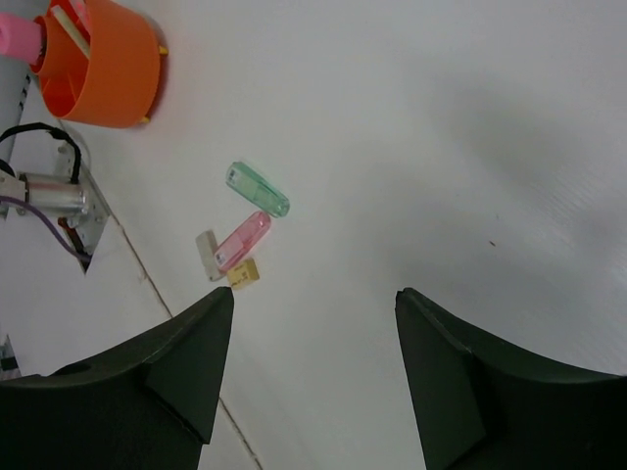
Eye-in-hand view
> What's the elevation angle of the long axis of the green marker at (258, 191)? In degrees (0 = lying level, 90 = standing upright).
4 degrees
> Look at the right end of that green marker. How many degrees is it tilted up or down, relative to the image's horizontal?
down by 37 degrees
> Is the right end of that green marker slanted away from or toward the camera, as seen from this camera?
toward the camera
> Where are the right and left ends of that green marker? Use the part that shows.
(288, 213) and (228, 168)
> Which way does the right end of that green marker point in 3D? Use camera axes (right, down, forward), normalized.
[0.72, 0.54, -0.44]
